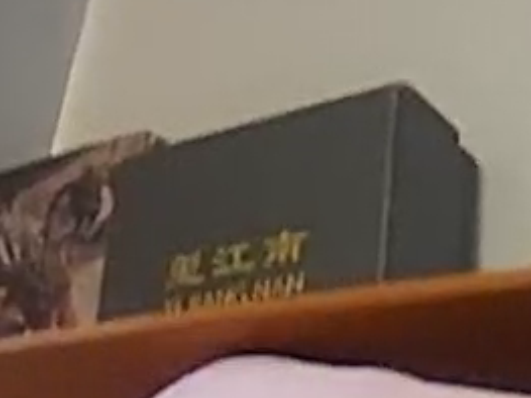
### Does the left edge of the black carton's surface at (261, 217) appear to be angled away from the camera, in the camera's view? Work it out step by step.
Normal (right, down, forward): [-0.59, -0.47, -0.66]
Result: yes

